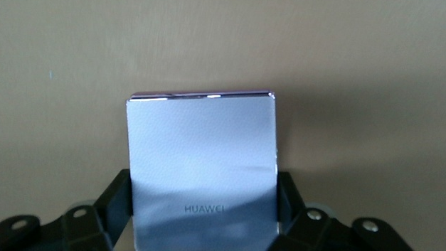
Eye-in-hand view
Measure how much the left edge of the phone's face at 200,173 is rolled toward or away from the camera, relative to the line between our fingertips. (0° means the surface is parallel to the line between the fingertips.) 0°
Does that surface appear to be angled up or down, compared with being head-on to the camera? down
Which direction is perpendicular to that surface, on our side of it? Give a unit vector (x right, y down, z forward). x=0.00, y=0.17, z=-0.99
